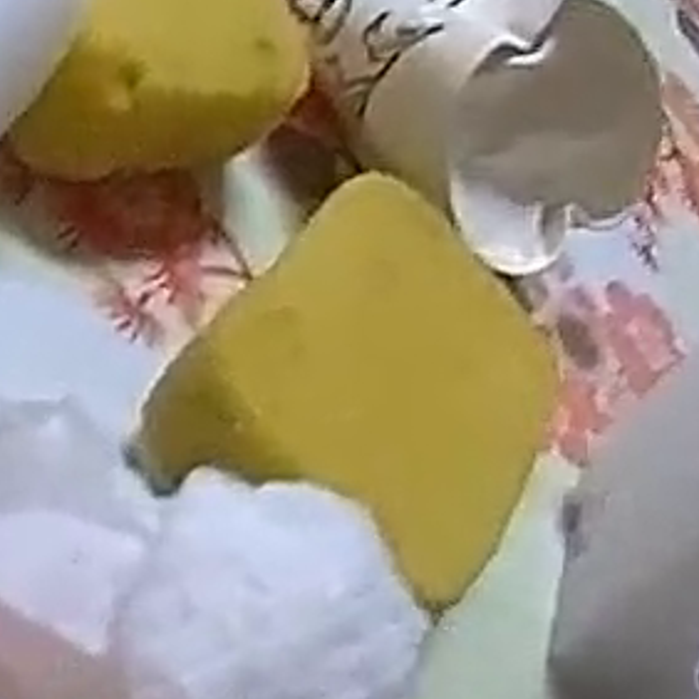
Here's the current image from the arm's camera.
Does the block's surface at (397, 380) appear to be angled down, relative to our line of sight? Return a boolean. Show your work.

Normal (right, down, forward): (0.61, -0.53, -0.60)
Result: false

